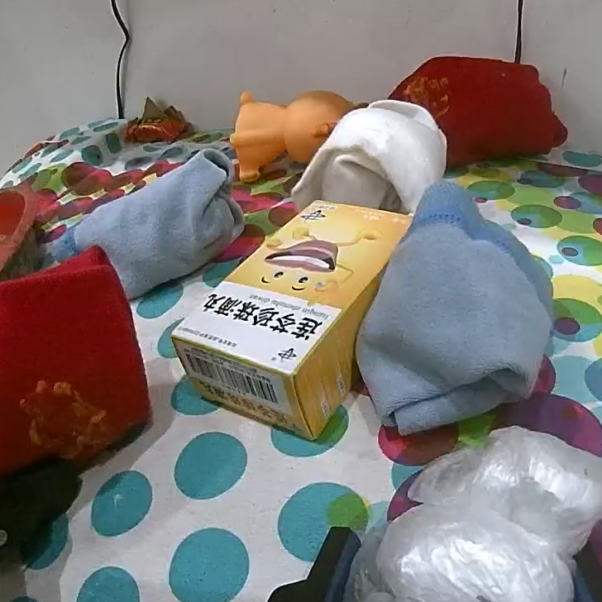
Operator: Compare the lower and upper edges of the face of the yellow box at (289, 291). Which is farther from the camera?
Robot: The upper edge.
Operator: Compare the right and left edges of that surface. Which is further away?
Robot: The left edge.
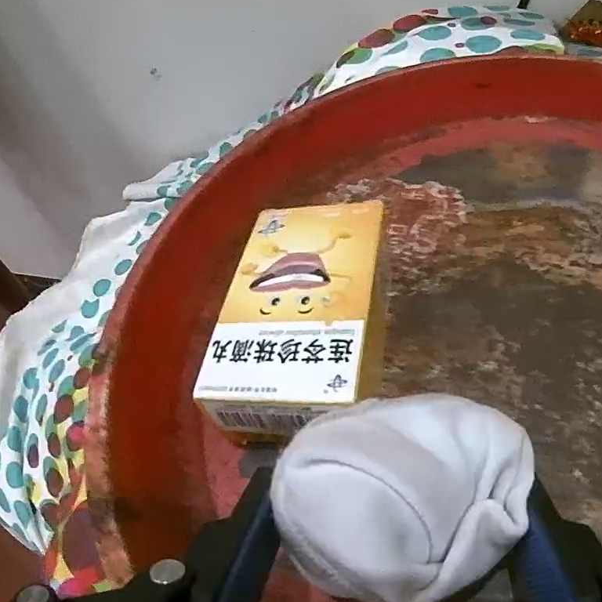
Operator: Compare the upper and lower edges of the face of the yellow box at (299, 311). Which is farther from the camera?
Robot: The upper edge.
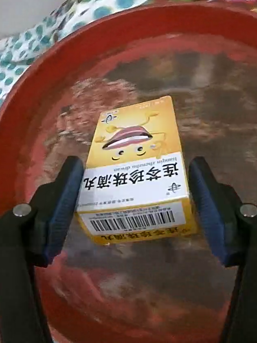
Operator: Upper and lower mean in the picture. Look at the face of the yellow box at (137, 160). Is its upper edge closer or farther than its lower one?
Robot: Farther.
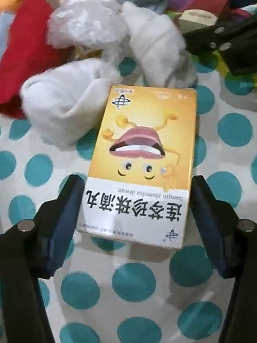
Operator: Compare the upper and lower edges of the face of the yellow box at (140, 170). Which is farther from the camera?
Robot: The upper edge.
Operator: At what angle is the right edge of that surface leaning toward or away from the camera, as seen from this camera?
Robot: 6 deg toward the camera.
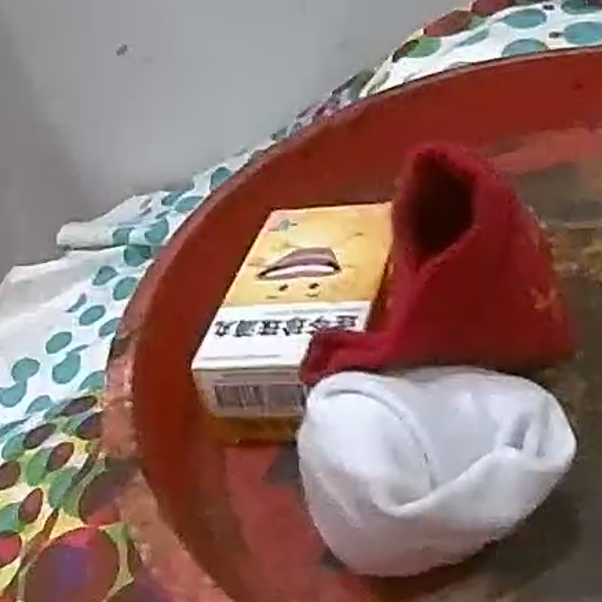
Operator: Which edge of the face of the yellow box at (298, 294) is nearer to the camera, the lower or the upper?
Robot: The lower edge.
